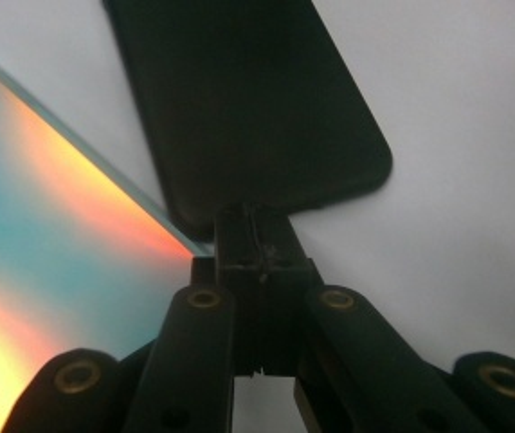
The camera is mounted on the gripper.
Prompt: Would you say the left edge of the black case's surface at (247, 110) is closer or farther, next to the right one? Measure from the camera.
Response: closer

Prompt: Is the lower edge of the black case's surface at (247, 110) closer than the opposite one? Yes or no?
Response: yes

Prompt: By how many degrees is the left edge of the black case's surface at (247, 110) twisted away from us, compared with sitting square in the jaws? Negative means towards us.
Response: -4

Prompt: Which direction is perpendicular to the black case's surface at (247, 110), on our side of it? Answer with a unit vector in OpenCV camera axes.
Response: (0.19, -0.31, -0.93)

